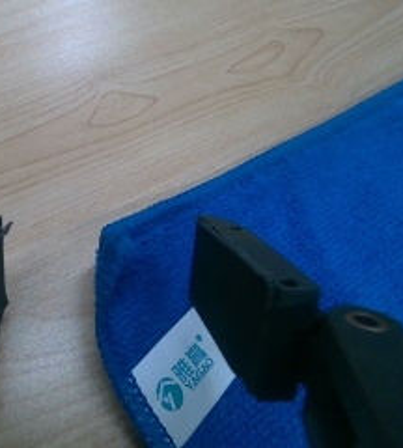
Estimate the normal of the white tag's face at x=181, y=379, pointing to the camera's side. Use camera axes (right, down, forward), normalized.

[0.32, -0.45, -0.83]

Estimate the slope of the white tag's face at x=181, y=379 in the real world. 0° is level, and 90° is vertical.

3°

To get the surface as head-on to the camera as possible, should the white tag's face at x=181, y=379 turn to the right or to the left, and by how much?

turn it to the left by 17°

